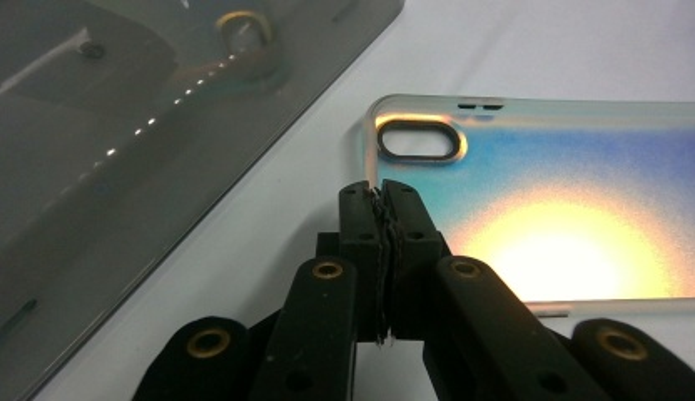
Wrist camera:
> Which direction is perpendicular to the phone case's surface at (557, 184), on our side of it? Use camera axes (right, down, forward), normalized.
(0.05, -0.39, -0.92)
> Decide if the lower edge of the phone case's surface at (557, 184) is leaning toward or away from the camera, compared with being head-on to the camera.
toward the camera
